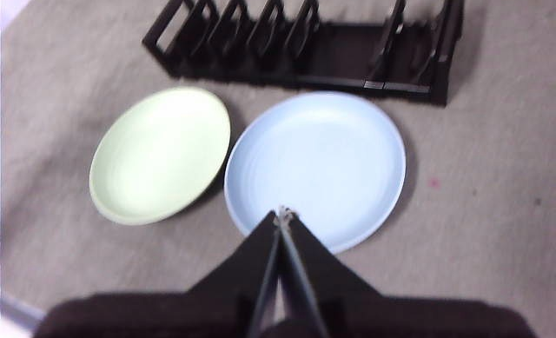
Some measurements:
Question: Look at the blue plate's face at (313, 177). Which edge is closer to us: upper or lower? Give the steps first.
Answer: Normal (right, down, forward): [-0.33, -0.45, -0.83]
Result: lower

